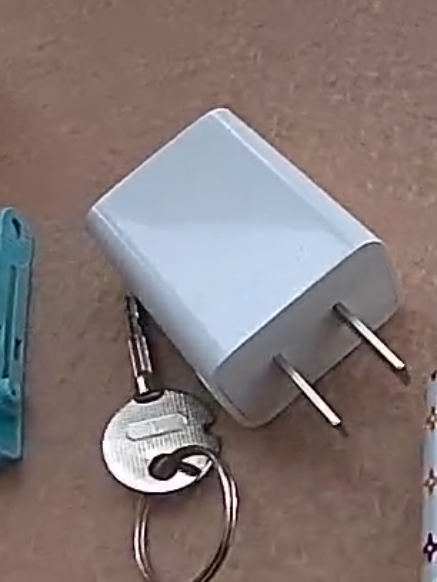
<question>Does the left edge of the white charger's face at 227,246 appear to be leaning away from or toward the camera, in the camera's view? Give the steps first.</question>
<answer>Normal (right, down, forward): [-0.38, -0.49, -0.79]
Result: Away.</answer>
